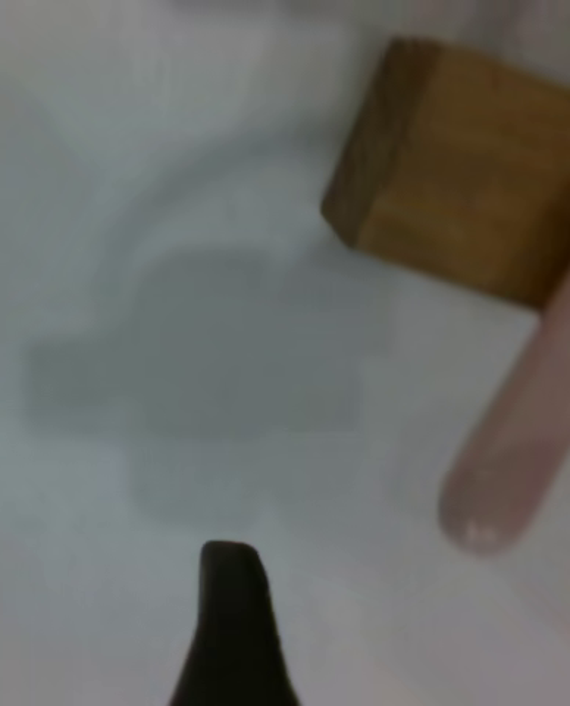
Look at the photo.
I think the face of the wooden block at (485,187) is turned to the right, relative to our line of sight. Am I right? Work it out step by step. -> Normal (right, down, forward): x=0.12, y=0.24, z=-0.96
Result: Yep.
